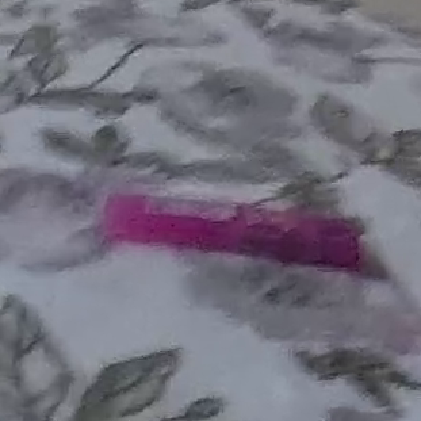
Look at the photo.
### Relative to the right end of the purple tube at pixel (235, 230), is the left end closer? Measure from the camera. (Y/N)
Y

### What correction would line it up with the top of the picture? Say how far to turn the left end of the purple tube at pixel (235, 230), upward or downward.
Turn it 7° down.

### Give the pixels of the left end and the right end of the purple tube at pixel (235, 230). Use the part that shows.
(102, 219) and (366, 250)

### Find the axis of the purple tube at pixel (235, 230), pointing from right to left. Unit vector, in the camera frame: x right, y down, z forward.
x=-0.99, y=-0.08, z=-0.14

